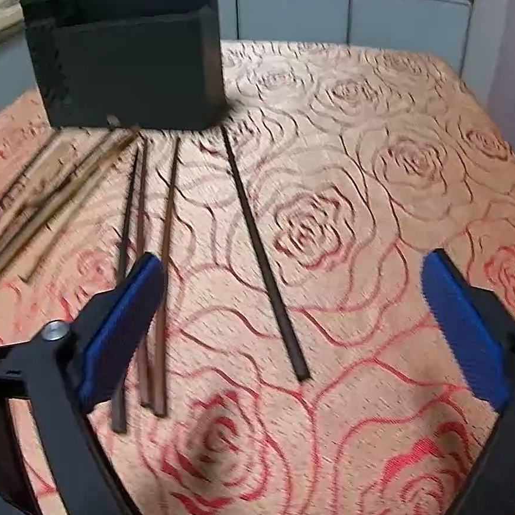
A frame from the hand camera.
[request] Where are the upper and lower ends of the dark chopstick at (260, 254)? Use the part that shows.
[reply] (221, 125) and (305, 380)
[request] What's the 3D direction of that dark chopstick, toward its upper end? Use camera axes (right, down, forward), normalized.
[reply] [-0.22, -0.72, 0.65]
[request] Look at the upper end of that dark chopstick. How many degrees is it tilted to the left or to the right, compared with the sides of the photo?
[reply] Left by 18 deg
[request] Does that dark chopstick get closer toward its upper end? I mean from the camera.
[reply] No
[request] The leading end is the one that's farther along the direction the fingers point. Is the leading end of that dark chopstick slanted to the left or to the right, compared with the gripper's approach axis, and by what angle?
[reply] Left by 18 deg
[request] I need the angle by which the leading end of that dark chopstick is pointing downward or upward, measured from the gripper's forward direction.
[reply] Up by 19 deg
